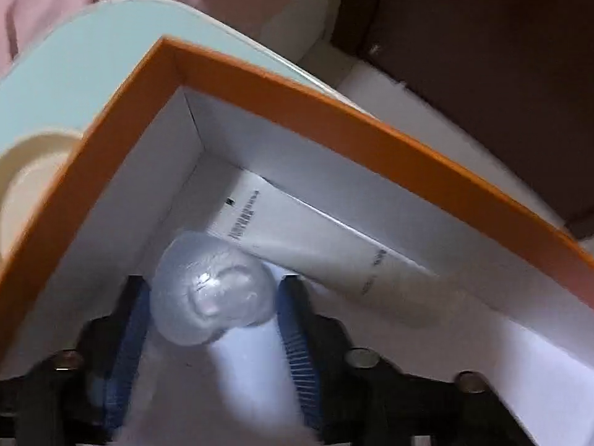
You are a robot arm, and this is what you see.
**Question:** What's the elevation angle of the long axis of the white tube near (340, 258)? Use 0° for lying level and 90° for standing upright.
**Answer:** 1 degree

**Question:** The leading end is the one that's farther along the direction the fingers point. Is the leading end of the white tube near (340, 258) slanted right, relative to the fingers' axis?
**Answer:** no

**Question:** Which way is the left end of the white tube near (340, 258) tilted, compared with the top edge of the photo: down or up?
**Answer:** up

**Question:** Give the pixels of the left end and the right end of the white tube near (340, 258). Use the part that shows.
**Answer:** (222, 198) and (456, 316)

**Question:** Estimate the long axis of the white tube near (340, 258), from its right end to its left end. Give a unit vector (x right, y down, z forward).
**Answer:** x=-0.89, y=-0.45, z=0.02

